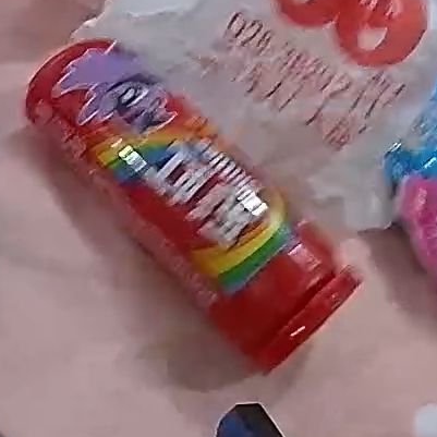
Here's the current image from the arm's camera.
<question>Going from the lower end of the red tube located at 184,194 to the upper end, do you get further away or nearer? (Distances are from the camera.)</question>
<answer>Further away.</answer>
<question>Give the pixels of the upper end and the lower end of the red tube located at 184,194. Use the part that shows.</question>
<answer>53,53 and 307,339</answer>
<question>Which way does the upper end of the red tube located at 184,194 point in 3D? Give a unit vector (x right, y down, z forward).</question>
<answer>(-0.65, -0.73, 0.19)</answer>
